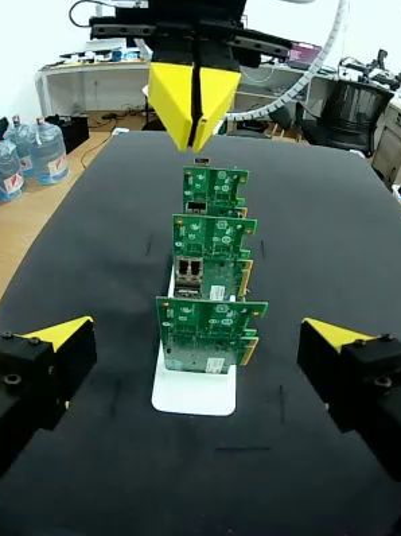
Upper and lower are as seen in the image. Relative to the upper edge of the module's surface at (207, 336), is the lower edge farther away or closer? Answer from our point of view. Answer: Farther away
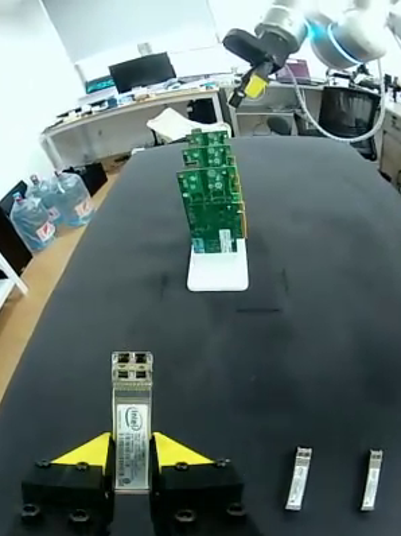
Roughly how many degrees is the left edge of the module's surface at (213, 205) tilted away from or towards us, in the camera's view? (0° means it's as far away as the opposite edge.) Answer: 0°
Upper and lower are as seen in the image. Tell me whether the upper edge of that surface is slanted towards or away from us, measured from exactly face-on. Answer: Towards us
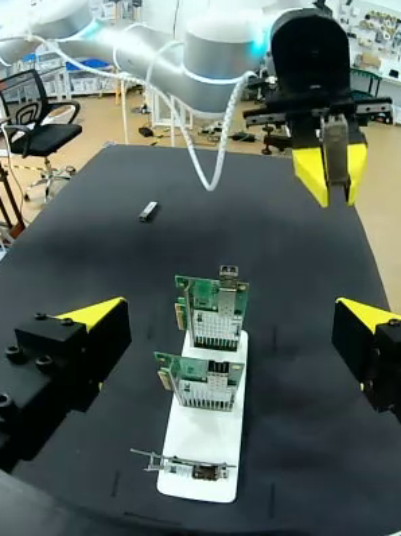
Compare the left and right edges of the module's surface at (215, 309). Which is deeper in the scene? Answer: The left edge
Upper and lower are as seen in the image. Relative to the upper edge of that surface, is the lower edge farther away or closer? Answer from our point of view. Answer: Farther away
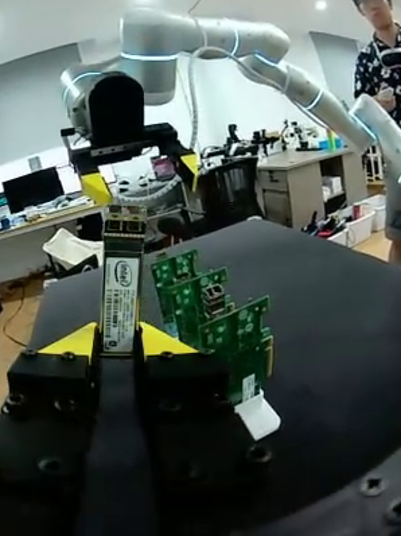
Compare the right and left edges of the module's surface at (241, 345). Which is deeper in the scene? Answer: The right edge
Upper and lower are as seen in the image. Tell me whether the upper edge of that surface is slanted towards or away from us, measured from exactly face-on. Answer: Towards us
